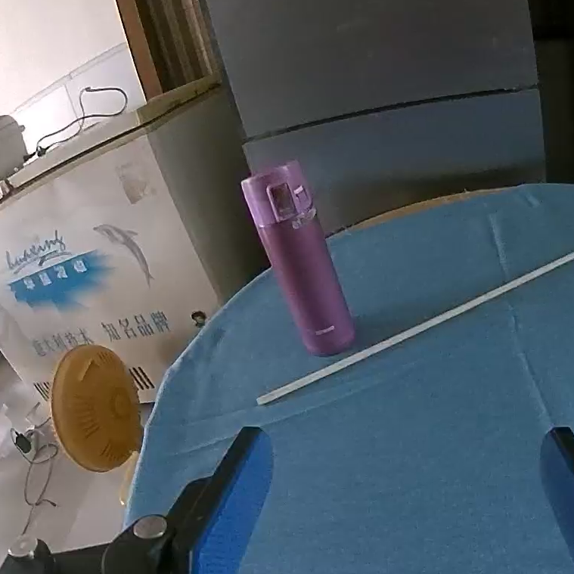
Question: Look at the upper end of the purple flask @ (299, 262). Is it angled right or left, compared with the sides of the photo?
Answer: Left.

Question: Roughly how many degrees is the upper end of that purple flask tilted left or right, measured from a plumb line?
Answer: 2° left.

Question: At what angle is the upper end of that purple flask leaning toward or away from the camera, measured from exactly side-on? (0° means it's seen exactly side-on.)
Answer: 30° toward.

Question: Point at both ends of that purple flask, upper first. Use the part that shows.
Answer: (264, 170) and (336, 352)

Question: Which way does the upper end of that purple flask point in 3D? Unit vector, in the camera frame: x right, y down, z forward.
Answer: (-0.35, -0.78, -0.52)

